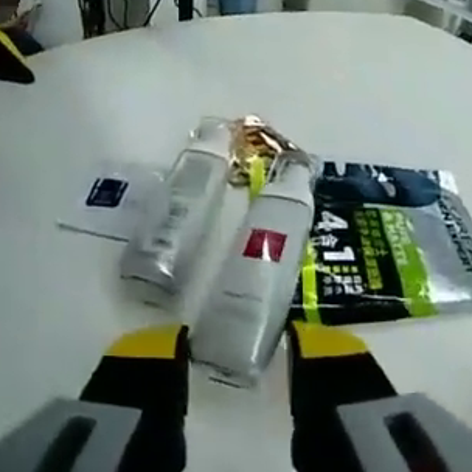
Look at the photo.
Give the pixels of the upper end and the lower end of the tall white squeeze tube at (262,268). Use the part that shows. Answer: (300,152) and (220,380)
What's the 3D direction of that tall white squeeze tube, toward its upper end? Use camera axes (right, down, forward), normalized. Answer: (0.32, -0.73, 0.60)
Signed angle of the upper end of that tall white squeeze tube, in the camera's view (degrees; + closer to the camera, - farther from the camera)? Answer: -39
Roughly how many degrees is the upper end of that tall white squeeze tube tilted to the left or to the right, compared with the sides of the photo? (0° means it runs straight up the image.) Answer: Right by 19°.
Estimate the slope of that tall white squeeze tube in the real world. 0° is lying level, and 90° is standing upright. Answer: 1°.
